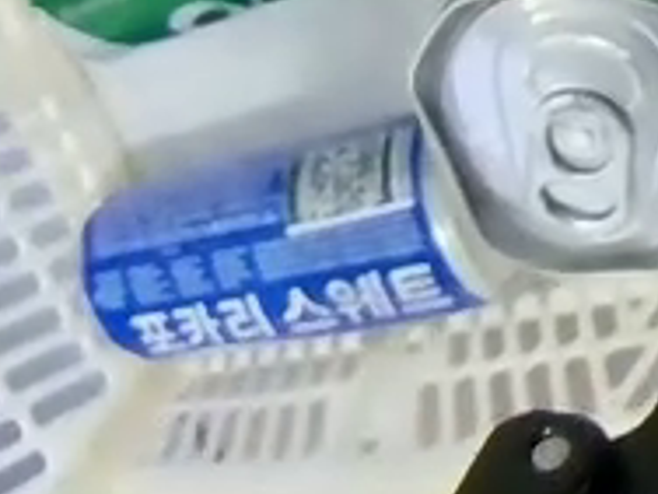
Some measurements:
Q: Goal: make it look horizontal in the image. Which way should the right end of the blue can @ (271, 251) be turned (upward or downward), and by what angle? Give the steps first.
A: Ends: right (460, 211); left (84, 287)
Result: turn it 12 degrees down
